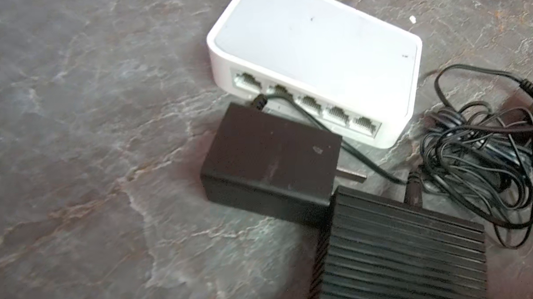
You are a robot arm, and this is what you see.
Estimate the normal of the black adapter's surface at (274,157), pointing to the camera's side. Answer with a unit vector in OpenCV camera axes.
[0.00, -0.53, -0.85]
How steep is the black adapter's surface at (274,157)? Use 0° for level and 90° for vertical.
2°
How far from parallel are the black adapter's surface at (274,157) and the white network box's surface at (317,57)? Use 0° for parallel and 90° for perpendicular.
2°
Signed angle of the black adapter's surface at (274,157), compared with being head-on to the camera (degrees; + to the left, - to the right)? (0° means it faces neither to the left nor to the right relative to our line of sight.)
-1
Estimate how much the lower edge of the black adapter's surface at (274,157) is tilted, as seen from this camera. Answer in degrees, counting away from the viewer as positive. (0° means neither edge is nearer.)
-31
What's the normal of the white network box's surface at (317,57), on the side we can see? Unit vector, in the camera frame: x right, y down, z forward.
[0.01, -0.56, -0.83]
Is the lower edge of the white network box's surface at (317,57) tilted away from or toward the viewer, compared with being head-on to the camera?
toward
